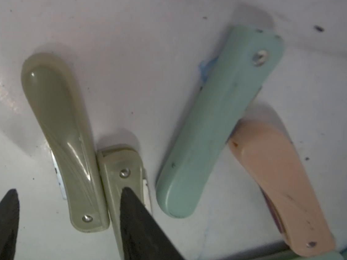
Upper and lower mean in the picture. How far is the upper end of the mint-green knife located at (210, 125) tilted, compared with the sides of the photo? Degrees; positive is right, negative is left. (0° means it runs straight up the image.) 28
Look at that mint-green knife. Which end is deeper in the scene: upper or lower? The lower end
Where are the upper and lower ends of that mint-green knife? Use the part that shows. (260, 28) and (164, 212)
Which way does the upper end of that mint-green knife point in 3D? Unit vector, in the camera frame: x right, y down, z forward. [0.42, -0.85, -0.32]
